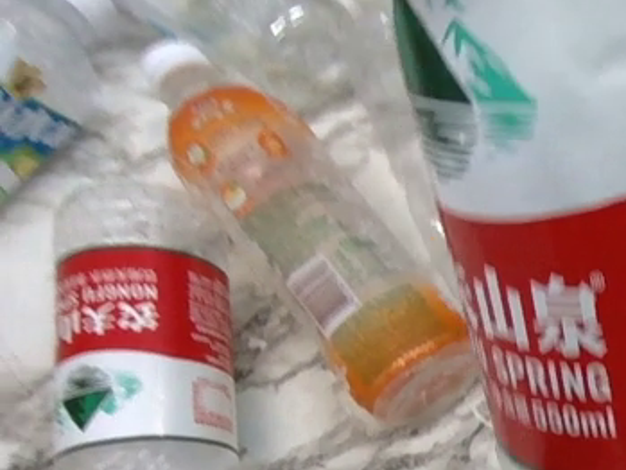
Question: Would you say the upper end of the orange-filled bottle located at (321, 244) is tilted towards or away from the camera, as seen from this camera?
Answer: Away.

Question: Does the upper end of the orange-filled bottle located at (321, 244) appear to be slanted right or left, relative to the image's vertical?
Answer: Left.

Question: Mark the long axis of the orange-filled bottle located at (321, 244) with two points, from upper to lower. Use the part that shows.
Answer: (157, 44) and (450, 403)

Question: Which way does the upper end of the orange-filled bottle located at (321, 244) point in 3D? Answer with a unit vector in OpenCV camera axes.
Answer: [-0.49, -0.70, 0.52]

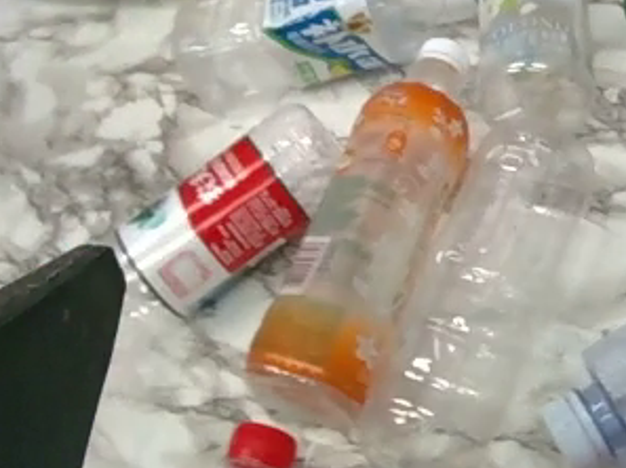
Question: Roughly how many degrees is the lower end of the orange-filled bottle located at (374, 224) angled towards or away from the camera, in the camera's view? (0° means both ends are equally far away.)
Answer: Towards by 26°.

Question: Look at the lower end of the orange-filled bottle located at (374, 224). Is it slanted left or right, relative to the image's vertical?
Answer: Left.

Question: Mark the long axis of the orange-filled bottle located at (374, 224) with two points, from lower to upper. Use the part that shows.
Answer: (293, 413) and (452, 41)

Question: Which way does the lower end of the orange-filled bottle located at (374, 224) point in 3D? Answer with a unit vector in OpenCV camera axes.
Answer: [-0.38, 0.84, -0.38]

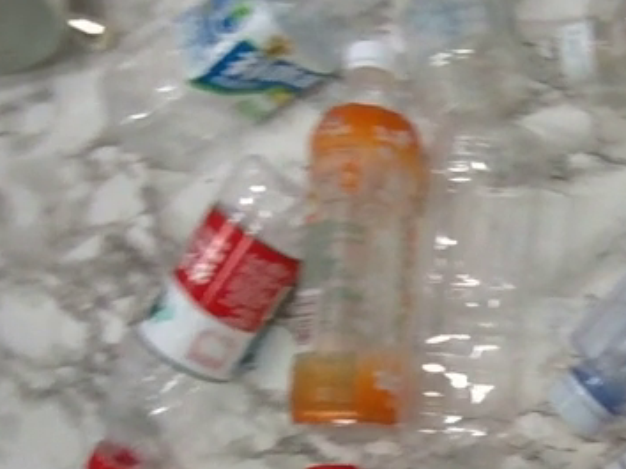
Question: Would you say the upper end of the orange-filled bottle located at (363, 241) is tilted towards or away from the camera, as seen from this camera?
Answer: Away.

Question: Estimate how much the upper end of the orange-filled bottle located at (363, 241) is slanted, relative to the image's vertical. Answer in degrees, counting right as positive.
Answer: 4

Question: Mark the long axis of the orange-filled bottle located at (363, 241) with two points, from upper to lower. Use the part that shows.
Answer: (379, 40) and (350, 426)

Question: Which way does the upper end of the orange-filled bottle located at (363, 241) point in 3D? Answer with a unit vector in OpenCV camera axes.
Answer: [0.10, -0.95, 0.31]

